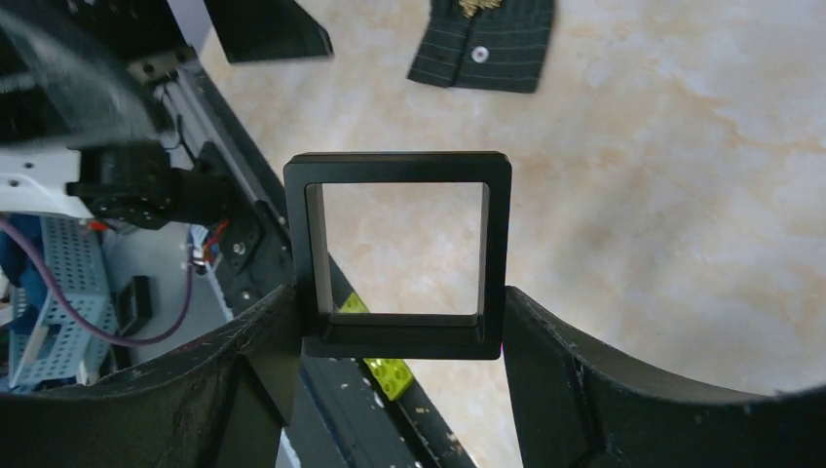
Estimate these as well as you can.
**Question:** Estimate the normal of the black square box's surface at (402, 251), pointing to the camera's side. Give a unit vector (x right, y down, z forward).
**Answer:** x=-0.61, y=-0.11, z=-0.78

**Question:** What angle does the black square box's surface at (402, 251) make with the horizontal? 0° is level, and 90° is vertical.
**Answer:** 1°

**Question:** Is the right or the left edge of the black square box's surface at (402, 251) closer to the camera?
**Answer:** right

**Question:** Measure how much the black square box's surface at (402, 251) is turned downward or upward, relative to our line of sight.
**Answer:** up by 6°

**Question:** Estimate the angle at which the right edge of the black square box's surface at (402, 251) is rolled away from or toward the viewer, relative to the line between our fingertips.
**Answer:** toward by 39°

